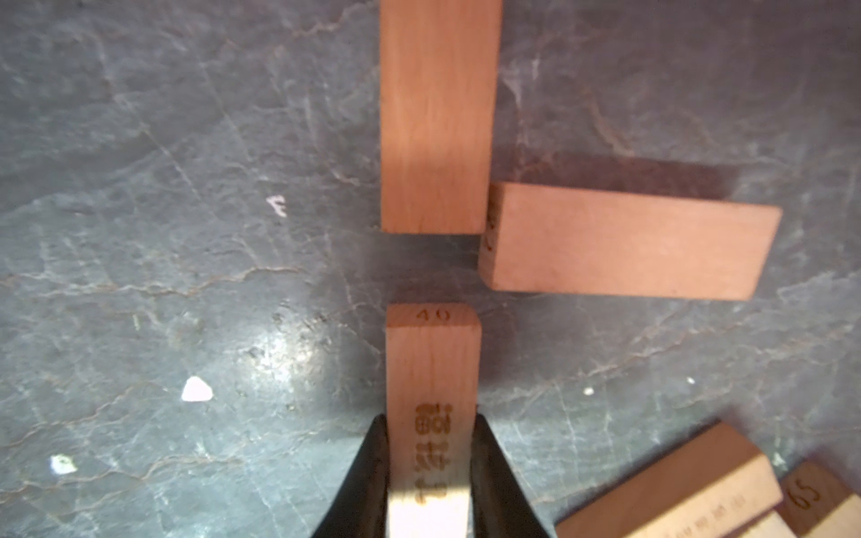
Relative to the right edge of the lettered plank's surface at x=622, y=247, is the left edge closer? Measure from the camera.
yes
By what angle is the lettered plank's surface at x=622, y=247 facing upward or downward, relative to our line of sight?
down by 18 degrees
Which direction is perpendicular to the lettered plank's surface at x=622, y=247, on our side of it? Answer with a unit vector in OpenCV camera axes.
x=0.12, y=0.30, z=-0.95
